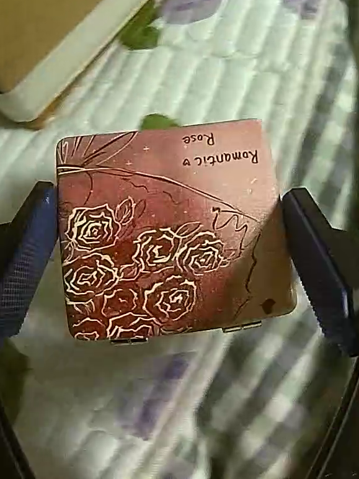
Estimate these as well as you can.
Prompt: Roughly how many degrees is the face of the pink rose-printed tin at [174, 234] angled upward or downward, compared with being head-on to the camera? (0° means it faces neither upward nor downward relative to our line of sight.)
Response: 6 deg upward

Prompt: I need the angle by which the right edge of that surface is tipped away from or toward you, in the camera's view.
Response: 0 deg

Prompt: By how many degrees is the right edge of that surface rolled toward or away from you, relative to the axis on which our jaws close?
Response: 1 deg toward me

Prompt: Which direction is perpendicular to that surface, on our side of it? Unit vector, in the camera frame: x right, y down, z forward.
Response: (0.01, -0.10, -1.00)

